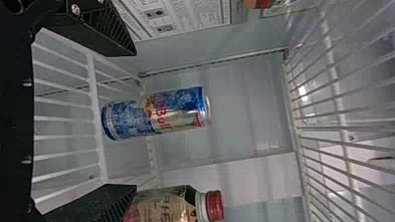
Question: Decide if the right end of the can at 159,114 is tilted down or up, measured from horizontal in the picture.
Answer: up

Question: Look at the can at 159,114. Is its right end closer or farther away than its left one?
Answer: closer

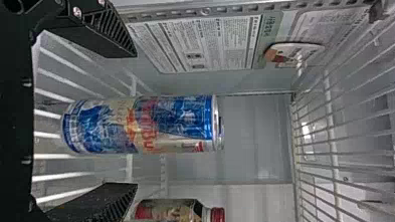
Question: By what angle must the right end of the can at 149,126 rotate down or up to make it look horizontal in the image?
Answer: 0°

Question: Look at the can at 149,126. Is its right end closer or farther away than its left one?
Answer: closer

